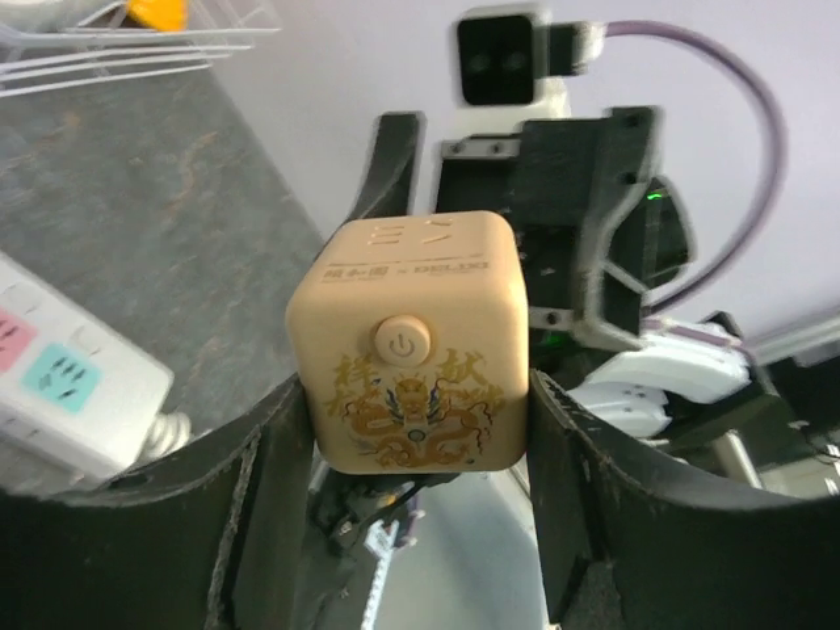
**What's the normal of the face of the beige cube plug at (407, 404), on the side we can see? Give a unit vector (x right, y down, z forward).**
[-0.09, 0.42, -0.90]

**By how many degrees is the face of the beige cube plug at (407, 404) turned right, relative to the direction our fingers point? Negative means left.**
-5

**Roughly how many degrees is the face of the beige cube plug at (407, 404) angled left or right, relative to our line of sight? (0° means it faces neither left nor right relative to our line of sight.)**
Left by 8°

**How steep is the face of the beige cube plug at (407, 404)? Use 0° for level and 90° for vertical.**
86°

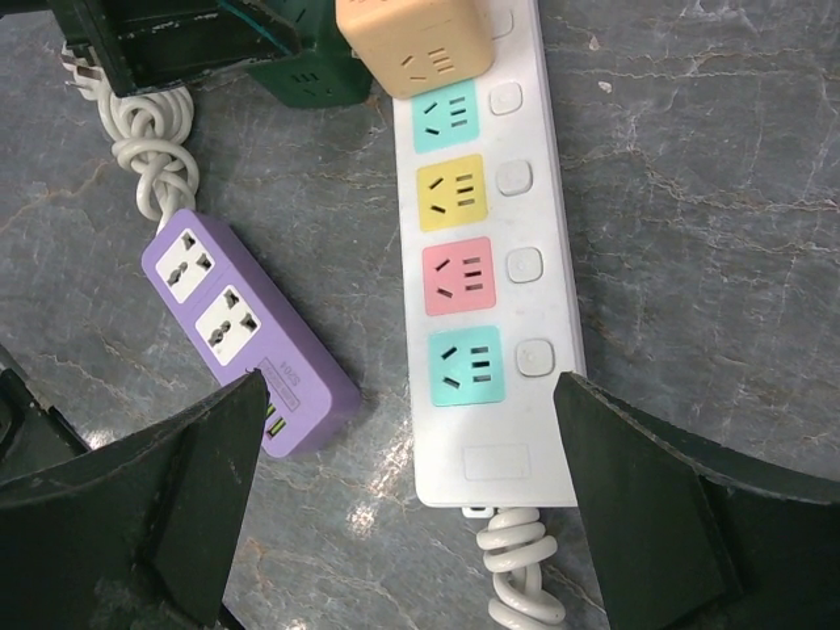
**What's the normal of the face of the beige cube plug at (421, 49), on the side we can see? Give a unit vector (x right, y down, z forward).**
[0.10, 0.97, -0.24]

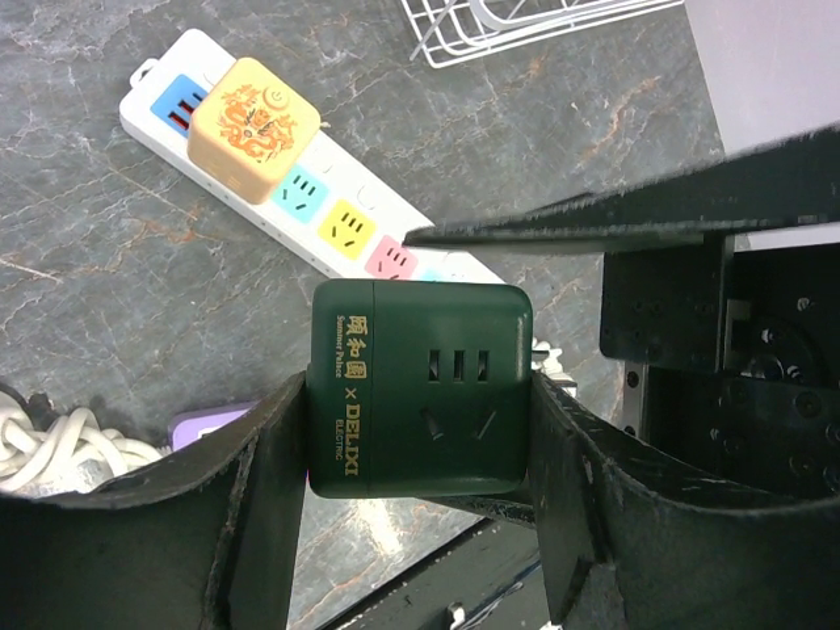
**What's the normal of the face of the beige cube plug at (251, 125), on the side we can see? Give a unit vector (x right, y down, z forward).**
[0.45, -0.06, -0.89]

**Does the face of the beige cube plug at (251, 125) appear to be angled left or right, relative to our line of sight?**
Right

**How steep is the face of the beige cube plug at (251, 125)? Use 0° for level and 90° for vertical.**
0°

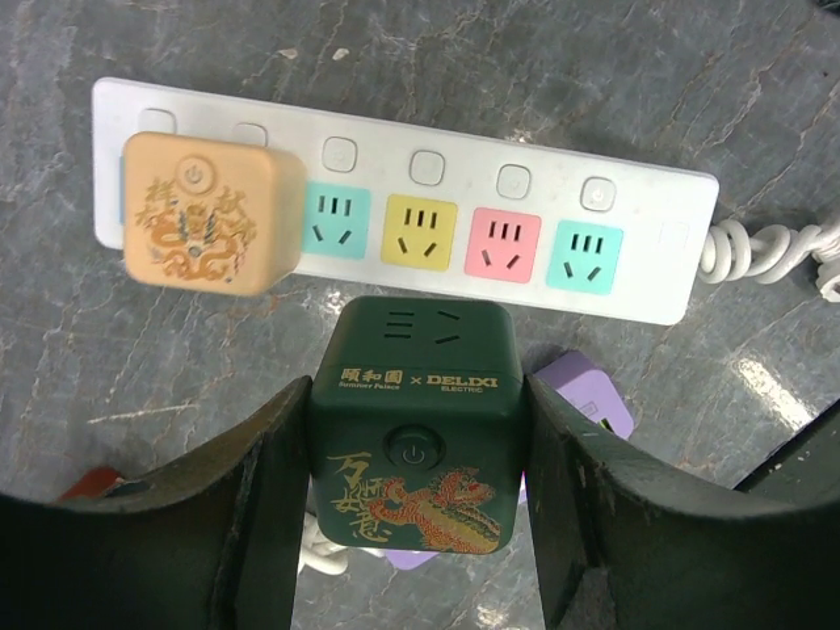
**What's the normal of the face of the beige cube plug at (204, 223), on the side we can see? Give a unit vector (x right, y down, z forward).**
[0.02, 0.27, -0.96]

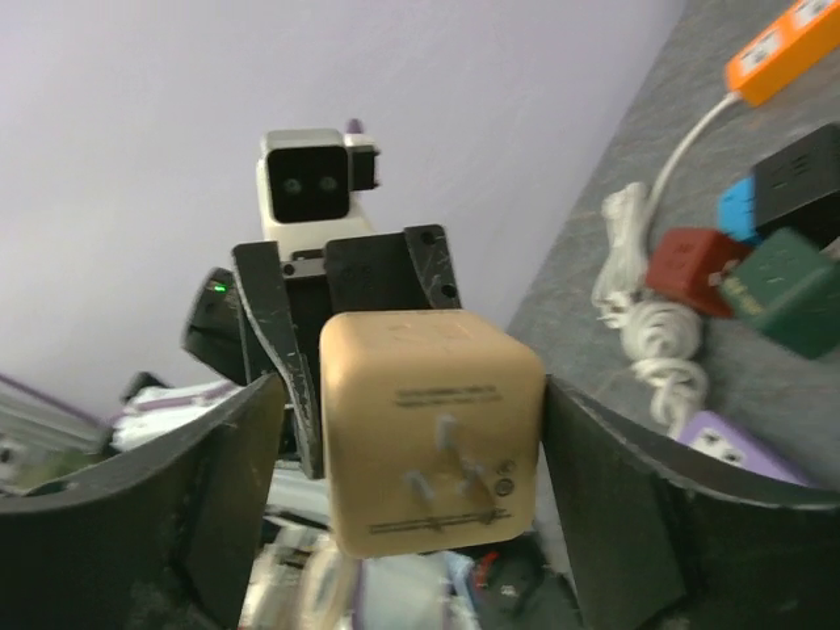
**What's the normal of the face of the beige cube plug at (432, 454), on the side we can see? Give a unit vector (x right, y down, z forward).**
[0.16, 0.18, -0.97]

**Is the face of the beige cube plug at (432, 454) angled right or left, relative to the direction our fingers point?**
Right

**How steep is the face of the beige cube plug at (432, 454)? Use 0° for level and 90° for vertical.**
88°

